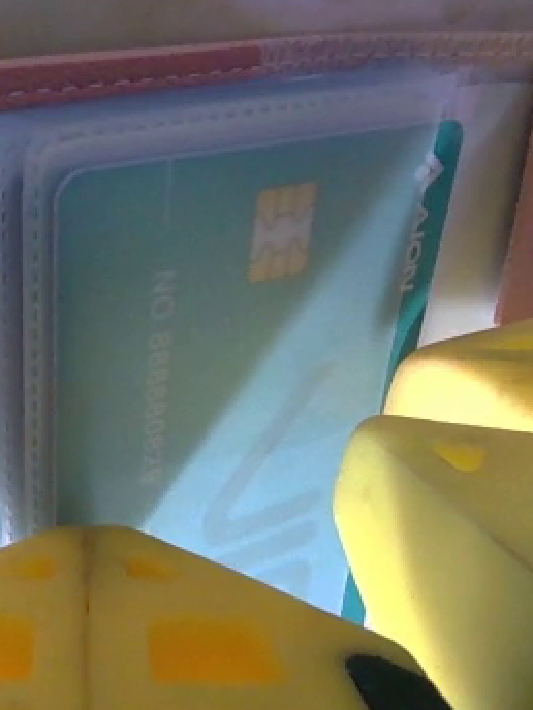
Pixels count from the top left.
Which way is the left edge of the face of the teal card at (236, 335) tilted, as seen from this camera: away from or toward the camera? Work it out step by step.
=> Normal (right, down, forward): x=0.60, y=0.44, z=-0.67
Result: toward the camera
